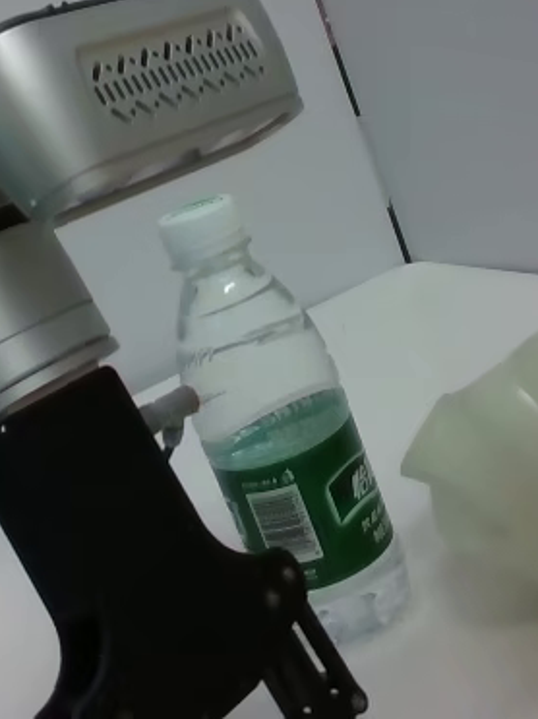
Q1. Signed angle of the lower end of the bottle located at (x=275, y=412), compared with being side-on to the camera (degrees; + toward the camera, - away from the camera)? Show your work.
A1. Ends: lower (x=367, y=634); upper (x=189, y=205)
Axis, upper to lower (right, down, forward): [0.38, 0.92, 0.13]
Result: -10

